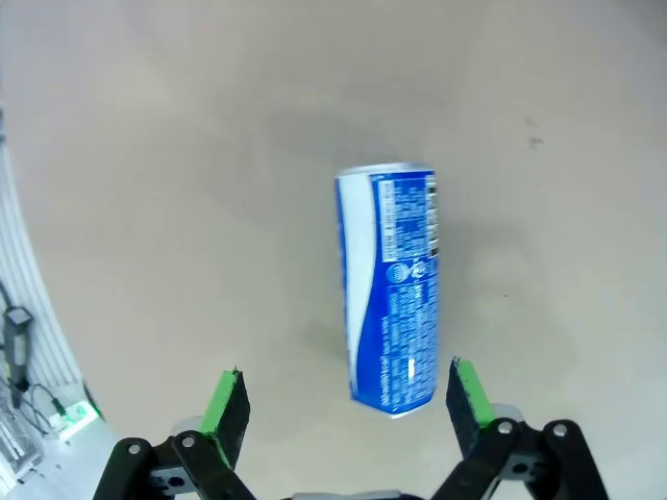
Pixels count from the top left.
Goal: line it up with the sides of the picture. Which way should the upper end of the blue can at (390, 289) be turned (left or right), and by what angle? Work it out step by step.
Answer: Ends: upper (382, 164); lower (394, 415)
Result: turn it 3° right
